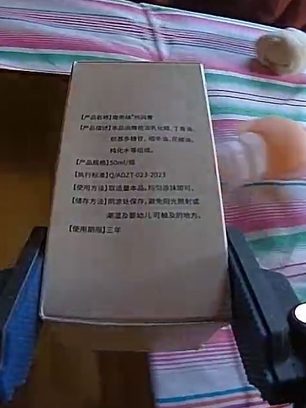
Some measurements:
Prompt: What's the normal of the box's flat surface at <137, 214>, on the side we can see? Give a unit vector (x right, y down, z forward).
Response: (0.06, -0.43, -0.90)

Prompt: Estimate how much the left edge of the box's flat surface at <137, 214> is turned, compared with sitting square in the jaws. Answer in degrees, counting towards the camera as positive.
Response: 0

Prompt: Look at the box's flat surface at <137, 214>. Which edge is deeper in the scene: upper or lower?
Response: upper

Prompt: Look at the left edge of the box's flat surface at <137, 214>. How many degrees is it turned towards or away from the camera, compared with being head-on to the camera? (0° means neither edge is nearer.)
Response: towards by 2 degrees

